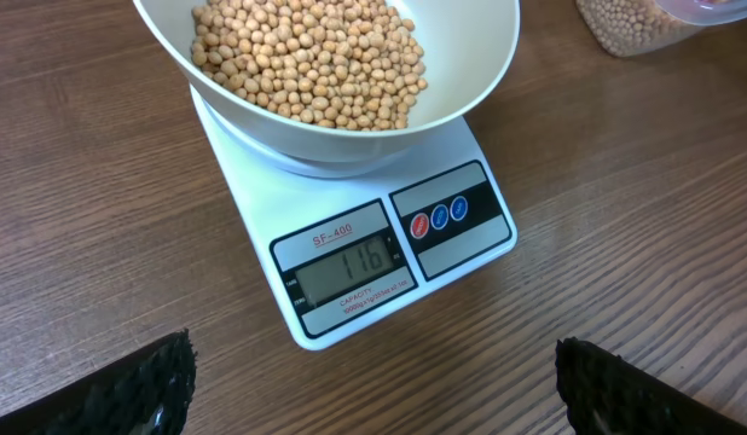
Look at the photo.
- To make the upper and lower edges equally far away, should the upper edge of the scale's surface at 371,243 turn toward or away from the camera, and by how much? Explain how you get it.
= Normal (right, down, forward): x=0.27, y=-0.17, z=-0.95
Result: Turn it 7 degrees toward the camera.
